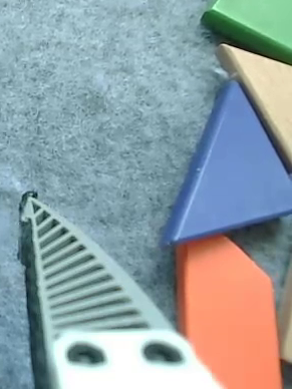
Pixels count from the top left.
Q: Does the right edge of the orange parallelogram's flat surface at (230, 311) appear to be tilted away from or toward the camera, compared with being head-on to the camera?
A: away from the camera
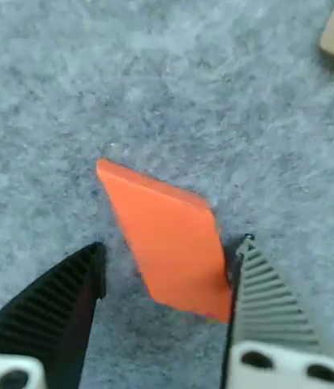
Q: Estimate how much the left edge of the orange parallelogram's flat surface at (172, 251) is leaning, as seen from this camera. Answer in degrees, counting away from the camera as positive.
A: -6
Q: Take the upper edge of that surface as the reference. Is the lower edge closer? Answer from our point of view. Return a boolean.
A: false
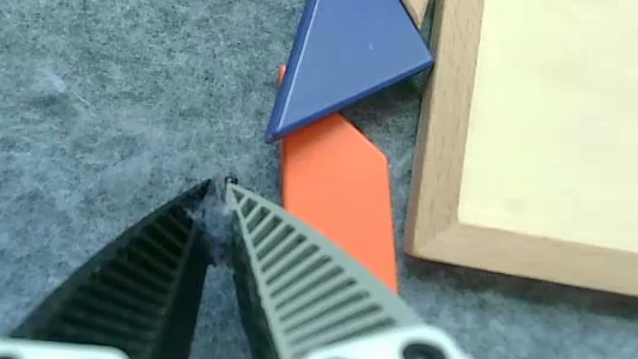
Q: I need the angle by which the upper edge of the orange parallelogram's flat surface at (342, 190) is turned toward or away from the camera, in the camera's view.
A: away from the camera by 7 deg
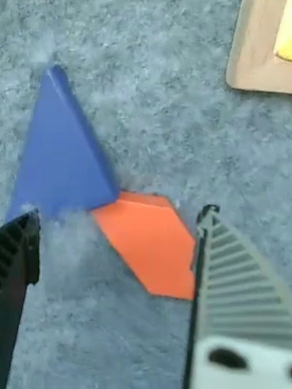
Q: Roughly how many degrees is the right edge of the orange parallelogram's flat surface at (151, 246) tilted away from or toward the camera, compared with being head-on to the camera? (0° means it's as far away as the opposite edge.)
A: away from the camera by 10 deg
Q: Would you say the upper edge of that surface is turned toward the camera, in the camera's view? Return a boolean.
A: true
